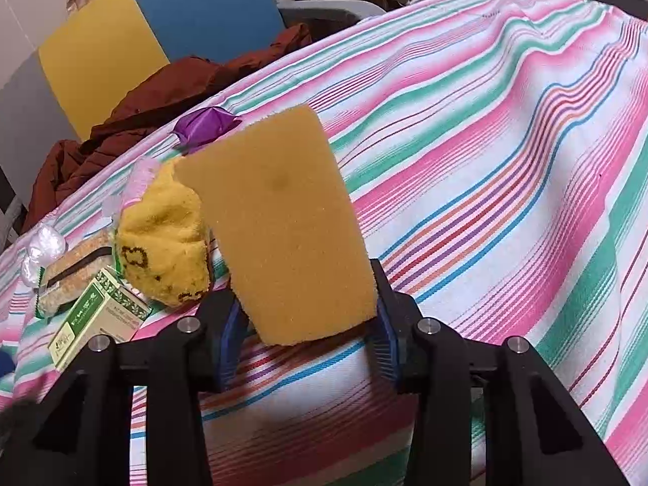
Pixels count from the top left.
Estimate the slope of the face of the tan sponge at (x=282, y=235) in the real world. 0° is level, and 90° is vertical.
55°.
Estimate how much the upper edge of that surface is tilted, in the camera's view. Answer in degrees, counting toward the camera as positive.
13
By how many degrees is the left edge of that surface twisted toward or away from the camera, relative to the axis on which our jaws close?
Toward by 1°.
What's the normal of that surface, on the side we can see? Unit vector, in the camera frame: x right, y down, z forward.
(0.08, 0.25, -0.97)
